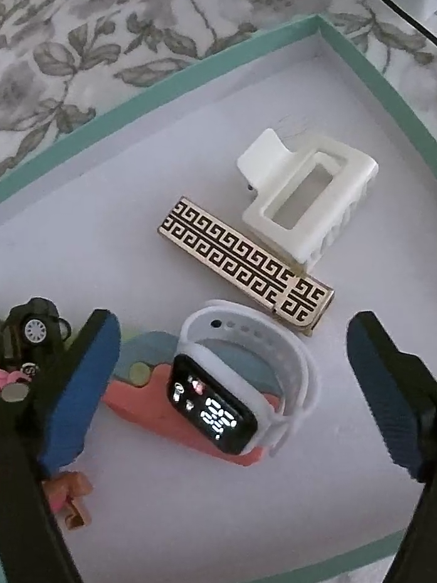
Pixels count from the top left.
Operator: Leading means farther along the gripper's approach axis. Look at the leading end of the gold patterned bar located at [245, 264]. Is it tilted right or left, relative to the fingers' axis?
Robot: left
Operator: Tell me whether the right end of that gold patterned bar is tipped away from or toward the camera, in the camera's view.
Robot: toward the camera
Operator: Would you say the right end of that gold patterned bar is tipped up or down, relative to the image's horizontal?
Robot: down
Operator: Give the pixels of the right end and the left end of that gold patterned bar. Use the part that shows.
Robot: [322, 317] and [170, 211]
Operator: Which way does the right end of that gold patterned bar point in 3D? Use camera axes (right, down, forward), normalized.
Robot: [0.75, 0.57, -0.32]
